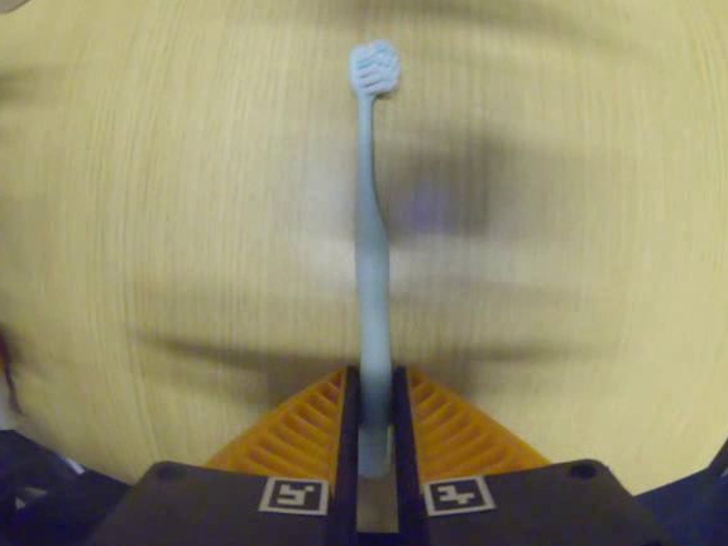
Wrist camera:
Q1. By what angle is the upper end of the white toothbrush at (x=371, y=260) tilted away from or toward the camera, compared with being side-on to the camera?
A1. 8° toward

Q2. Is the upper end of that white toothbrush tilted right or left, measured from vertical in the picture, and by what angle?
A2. 2° left

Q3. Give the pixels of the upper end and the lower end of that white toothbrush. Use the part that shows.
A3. (x=365, y=41) and (x=377, y=477)

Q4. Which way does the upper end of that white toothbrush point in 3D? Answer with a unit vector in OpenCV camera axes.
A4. (-0.02, -0.99, -0.12)

